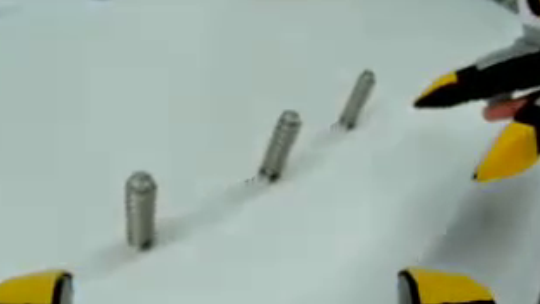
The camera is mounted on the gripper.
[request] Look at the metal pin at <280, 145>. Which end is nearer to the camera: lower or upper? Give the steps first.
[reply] Ends: lower <266, 179>; upper <294, 112>
Axis, upper to lower (right, down, forward): x=-0.28, y=0.70, z=0.66
Result: Upper
